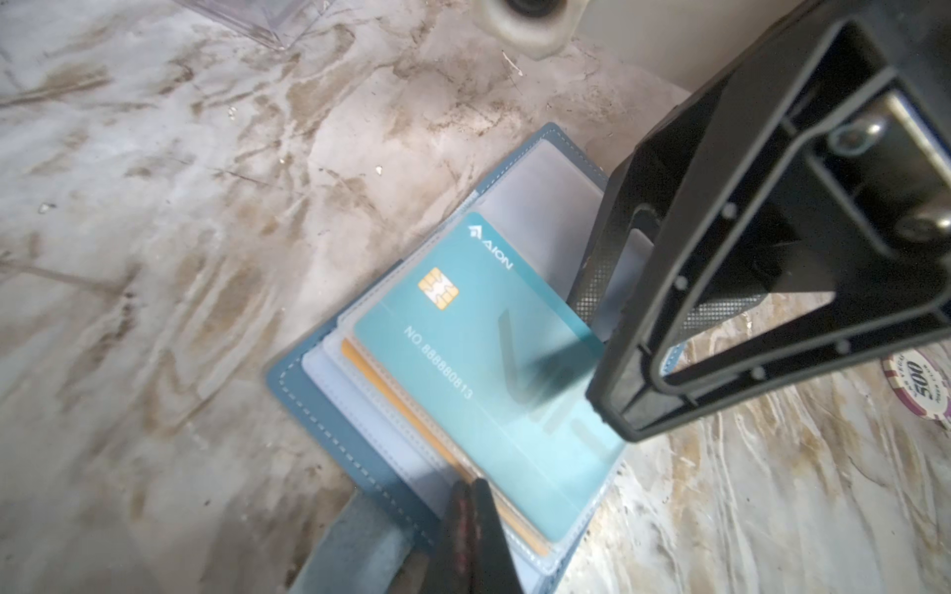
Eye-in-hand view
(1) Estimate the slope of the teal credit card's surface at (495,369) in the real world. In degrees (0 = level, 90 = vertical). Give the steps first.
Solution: Normal (right, down, forward): x=0.19, y=-0.26, z=-0.95
Up: x=0.27, y=-0.41, z=-0.87
Result: 10°
